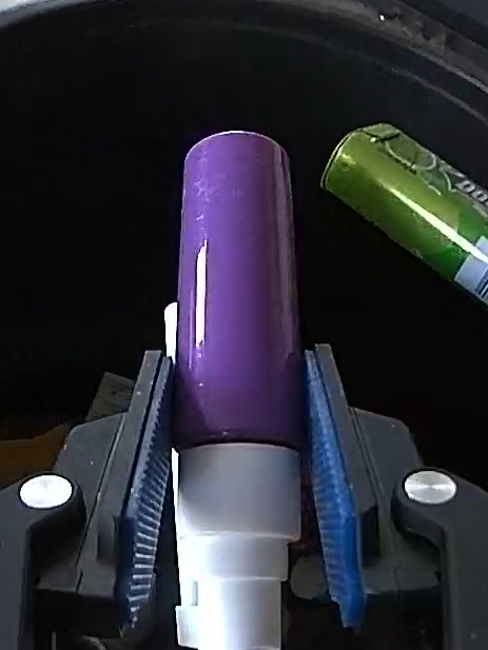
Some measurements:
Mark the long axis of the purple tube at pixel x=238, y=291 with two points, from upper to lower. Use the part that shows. x=243, y=132 and x=233, y=451
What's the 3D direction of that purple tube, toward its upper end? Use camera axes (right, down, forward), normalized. x=0.02, y=-0.88, z=0.47
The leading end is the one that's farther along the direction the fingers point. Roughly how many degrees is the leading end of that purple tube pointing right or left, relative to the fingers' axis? 2 deg right
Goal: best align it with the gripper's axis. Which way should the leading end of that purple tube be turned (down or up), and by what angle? turn it 36 deg down
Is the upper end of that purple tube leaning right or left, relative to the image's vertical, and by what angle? 2 deg right
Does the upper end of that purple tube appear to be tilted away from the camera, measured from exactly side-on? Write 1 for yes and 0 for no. 1
